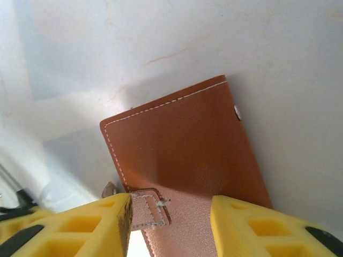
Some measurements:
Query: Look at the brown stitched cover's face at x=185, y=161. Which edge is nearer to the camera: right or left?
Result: The right edge
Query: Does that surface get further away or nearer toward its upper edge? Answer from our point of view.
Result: Nearer
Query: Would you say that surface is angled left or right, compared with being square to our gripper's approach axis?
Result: Left
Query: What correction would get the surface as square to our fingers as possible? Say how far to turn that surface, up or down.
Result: Turn it down by 12 degrees
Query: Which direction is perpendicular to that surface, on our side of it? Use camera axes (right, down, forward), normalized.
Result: x=-0.38, y=0.24, z=-0.89
